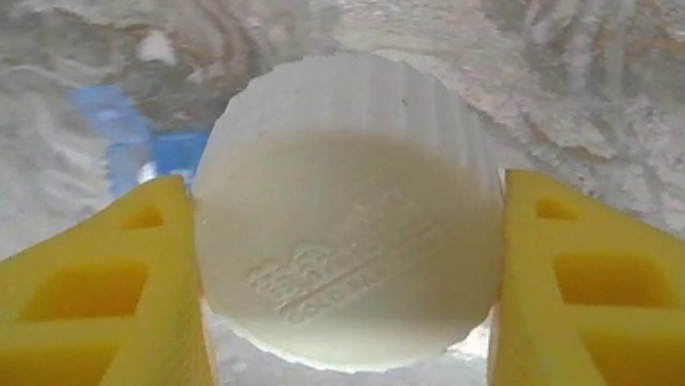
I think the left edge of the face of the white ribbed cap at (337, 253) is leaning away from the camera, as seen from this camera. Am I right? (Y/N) Y
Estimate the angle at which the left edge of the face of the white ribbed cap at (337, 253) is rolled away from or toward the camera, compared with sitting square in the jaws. 7 degrees away
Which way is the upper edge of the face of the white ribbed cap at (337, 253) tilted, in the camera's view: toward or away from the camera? toward
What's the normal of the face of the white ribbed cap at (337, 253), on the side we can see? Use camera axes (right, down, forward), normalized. x=-0.11, y=0.61, z=-0.78
